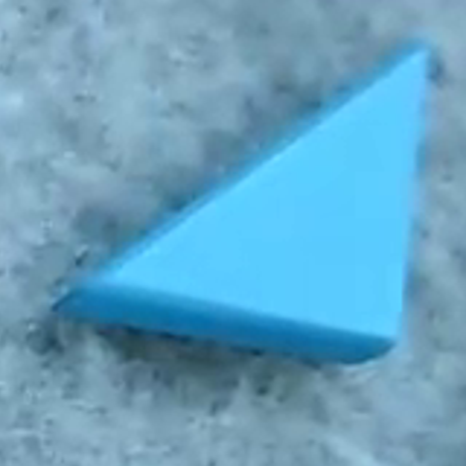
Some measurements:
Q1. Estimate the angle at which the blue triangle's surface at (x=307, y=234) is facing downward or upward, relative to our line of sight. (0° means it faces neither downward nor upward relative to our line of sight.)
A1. 21 deg up

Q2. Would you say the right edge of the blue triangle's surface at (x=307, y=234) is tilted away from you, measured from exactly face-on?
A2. Yes

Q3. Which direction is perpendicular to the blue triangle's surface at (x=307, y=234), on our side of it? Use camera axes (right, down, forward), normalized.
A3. (0.46, -0.31, -0.83)

